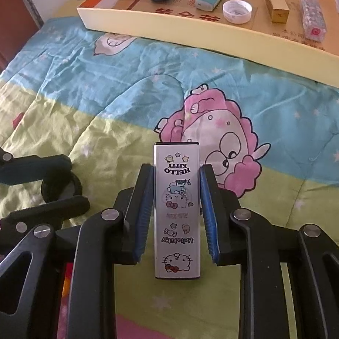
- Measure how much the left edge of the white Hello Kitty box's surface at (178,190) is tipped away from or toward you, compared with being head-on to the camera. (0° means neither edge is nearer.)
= 5° away from me
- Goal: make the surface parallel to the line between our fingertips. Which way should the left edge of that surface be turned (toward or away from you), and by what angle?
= turn it 5° toward me
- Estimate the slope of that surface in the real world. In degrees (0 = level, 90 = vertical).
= 10°
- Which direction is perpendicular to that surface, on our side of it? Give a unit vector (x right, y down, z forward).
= (-0.12, -0.16, -0.98)
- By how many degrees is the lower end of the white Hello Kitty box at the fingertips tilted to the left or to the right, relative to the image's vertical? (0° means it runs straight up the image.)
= 1° to the right
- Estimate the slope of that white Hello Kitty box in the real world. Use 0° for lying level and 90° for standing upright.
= 12°
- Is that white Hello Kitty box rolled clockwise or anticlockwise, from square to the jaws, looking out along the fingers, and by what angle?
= 1° anticlockwise
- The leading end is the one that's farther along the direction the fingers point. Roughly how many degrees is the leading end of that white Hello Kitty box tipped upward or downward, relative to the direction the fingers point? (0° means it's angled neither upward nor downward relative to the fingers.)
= 54° upward
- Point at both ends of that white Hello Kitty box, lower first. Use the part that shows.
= (177,278) and (176,142)
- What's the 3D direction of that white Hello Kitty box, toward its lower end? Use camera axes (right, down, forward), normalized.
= (0.00, 0.99, -0.12)
